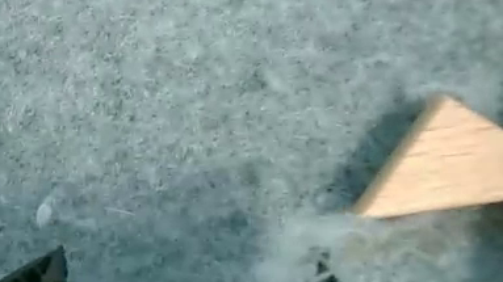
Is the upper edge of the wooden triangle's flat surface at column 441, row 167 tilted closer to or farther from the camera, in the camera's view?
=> farther from the camera
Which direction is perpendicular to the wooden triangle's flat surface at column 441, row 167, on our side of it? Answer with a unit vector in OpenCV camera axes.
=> x=0.05, y=-0.18, z=-0.98
